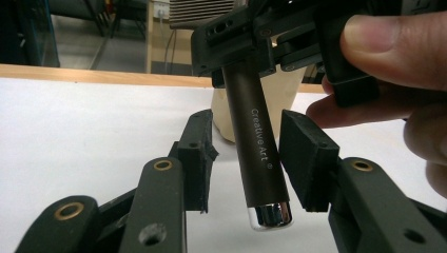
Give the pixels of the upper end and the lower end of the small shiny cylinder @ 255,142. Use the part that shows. 237,61 and 274,228
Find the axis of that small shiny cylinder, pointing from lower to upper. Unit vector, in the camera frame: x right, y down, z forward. (-0.17, -0.93, 0.32)
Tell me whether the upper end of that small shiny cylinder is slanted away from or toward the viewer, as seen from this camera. Away from the viewer.
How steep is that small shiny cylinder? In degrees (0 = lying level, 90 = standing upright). 35°.
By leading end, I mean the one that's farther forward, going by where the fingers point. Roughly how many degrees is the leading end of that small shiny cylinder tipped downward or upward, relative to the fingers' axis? 53° upward.
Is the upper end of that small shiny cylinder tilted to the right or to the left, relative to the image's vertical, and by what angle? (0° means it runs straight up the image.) 13° to the left.
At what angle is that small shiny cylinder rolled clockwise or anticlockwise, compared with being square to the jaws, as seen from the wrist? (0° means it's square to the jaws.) 12° anticlockwise.
